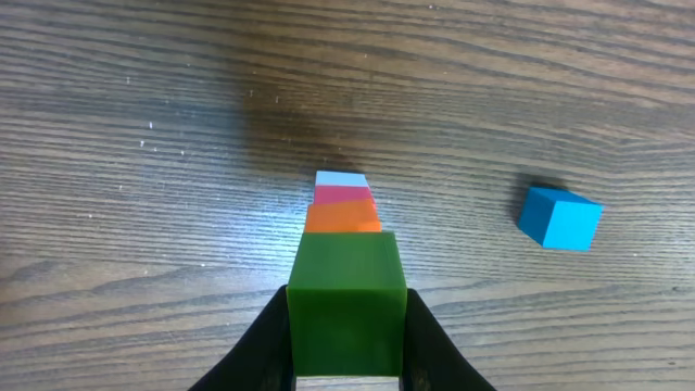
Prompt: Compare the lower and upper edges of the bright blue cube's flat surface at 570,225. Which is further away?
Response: the lower edge

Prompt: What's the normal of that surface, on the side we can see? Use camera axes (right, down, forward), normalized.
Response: (0.00, 0.25, -0.97)

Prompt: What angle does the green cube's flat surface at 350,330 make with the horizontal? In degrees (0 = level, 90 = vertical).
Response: 4°

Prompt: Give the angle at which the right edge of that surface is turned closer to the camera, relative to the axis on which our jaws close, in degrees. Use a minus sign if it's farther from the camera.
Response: -5

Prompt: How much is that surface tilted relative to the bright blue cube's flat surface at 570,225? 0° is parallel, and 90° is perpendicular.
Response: 2°

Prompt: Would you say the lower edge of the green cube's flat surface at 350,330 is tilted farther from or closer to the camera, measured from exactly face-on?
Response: farther from the camera

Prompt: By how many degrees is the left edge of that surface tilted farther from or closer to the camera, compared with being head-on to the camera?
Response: closer to the camera by 1°

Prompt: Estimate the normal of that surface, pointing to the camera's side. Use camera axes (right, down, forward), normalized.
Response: (0.01, 0.21, -0.98)

